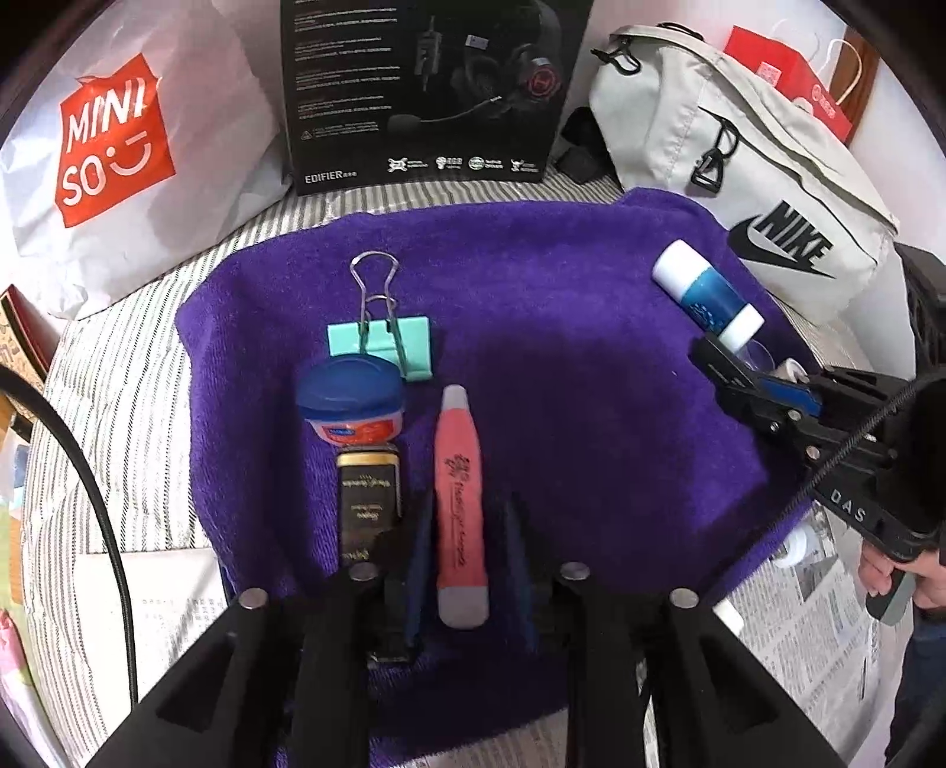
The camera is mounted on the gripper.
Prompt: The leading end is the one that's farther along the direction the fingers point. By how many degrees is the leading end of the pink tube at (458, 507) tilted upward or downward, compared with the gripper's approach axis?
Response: up by 46 degrees

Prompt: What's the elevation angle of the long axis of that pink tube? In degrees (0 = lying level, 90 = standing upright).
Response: 0 degrees

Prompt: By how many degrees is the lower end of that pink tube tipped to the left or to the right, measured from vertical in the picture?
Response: right by 3 degrees

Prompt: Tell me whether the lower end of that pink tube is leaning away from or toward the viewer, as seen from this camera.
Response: toward

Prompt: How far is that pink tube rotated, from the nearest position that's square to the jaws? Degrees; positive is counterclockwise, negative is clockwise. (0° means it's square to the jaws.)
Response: 4

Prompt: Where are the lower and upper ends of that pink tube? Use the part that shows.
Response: (464, 628) and (453, 385)

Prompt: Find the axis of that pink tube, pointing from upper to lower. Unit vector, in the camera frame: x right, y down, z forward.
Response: [0.06, 0.84, -0.54]

